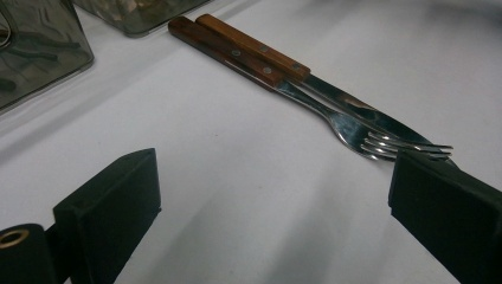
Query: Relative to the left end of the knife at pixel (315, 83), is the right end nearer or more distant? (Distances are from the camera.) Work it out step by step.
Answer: Ends: right (442, 158); left (198, 15)
Axis, left to right (right, down, forward): [0.80, 0.55, -0.23]
Result: Nearer
